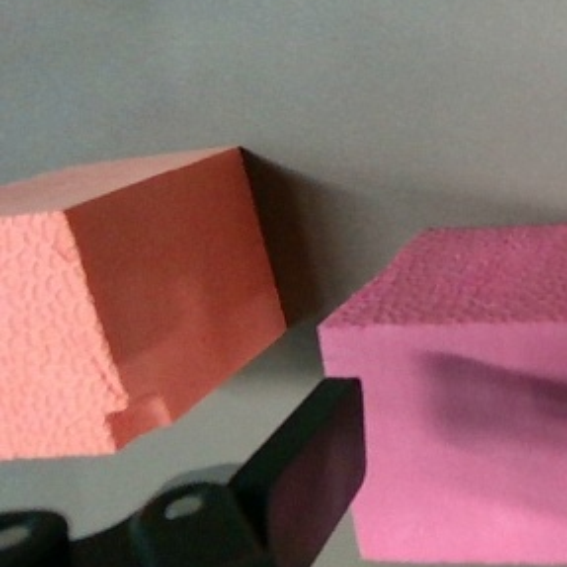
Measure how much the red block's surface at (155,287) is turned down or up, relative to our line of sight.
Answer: 5 degrees up
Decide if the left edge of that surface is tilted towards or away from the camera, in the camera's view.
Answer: towards
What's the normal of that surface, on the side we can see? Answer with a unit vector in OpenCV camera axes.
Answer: [0.84, -0.06, -0.55]
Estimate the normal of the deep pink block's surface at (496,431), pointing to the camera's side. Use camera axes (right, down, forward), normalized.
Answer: [-0.48, 0.36, -0.80]
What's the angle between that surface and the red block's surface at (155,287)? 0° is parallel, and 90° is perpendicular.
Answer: 90 degrees
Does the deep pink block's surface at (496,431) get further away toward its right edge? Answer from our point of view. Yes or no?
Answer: no
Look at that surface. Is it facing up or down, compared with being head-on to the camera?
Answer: down
